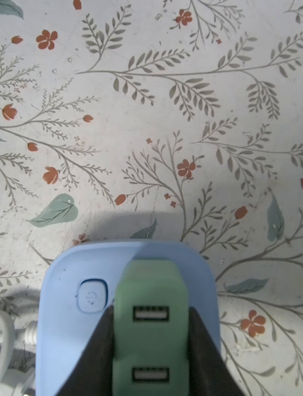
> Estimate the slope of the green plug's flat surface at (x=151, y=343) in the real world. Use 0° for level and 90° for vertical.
1°
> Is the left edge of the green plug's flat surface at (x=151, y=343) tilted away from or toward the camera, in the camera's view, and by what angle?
Away by 1°
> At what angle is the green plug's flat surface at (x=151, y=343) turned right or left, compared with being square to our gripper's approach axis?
Left by 1°
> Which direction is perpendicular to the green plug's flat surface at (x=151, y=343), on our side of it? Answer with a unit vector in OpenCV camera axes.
[-0.01, -0.09, -1.00]
